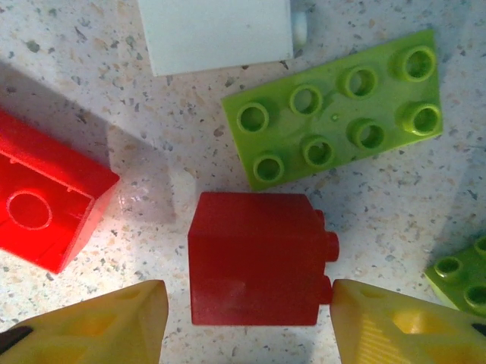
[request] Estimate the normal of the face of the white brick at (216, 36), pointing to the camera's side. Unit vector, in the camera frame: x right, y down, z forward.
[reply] x=0.00, y=0.33, z=-0.94
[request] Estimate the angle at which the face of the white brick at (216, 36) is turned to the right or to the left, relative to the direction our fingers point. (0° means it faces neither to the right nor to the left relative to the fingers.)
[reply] 1° to the right.
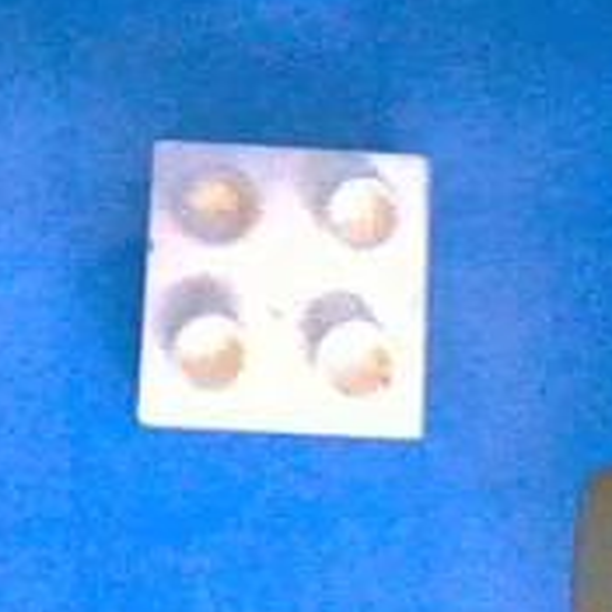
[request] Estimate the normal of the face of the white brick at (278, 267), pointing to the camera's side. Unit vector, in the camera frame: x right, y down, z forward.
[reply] x=0.09, y=0.06, z=-0.99
